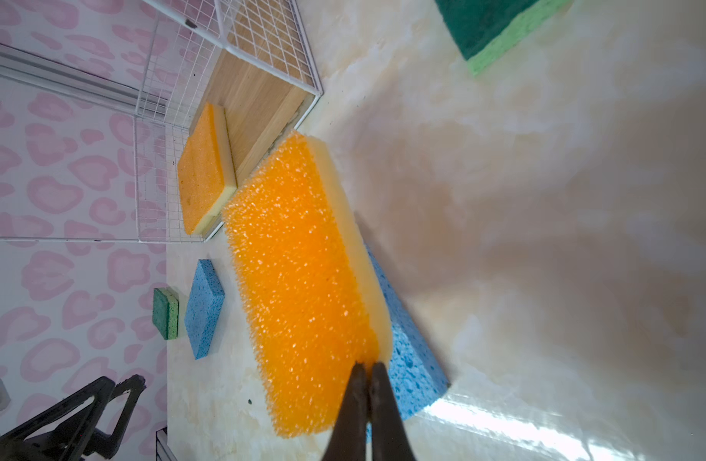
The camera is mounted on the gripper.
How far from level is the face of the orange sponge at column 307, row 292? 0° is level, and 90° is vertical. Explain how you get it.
Normal (right, down, forward): x=-0.56, y=-0.08, z=-0.82
Up: x=-0.69, y=-0.03, z=-0.72
Result: 10°
